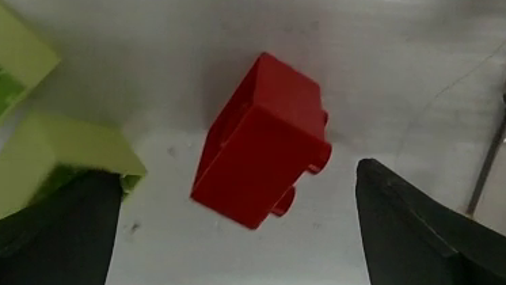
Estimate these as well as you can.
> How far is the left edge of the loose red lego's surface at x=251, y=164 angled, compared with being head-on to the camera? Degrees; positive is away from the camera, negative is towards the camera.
4
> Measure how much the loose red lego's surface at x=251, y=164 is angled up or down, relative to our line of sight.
33 deg down
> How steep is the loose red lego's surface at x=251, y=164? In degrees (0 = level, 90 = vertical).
2 deg
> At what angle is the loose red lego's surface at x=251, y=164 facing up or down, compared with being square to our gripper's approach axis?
24 deg up
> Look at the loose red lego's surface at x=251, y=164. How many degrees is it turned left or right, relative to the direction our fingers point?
3 deg left
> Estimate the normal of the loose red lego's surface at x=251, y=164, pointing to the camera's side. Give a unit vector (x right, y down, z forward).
[-0.06, 0.51, -0.86]
